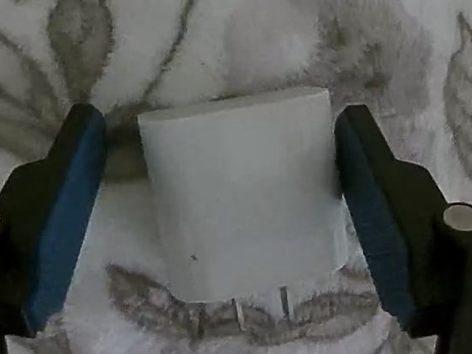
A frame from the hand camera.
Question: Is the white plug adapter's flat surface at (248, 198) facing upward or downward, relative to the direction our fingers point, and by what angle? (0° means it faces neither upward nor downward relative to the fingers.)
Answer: 19° up

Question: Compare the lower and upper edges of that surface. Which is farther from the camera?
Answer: lower

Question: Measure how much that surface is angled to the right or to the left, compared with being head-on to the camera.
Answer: 9° right

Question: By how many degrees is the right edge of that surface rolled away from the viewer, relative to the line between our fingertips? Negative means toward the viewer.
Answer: 4

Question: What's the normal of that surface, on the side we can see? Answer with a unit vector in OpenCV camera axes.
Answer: x=0.12, y=0.30, z=-0.95

